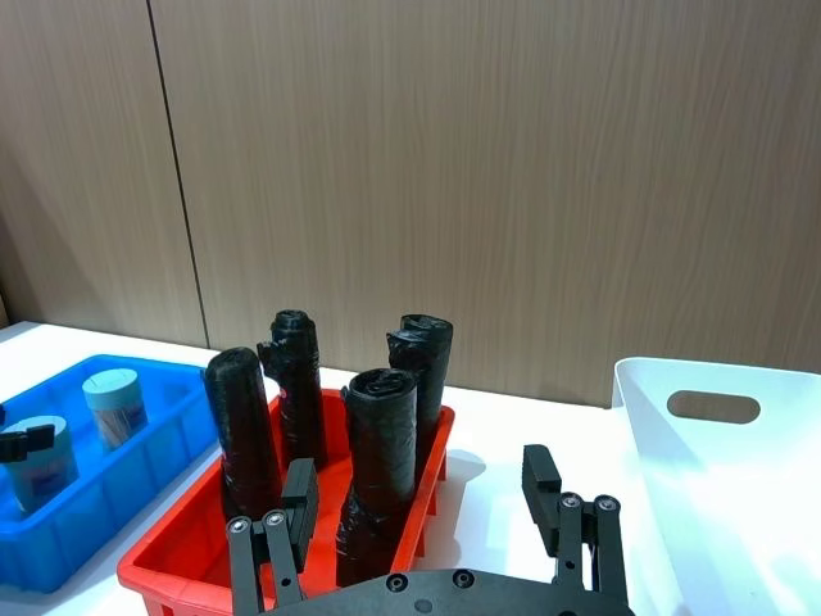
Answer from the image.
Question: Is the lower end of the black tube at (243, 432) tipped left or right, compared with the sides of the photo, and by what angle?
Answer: Right by 8°

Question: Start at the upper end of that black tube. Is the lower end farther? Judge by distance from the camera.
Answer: Yes

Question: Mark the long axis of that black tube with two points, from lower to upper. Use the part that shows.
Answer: (256, 519) and (231, 348)

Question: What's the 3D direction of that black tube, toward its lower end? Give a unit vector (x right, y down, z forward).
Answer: [0.02, 0.95, 0.31]

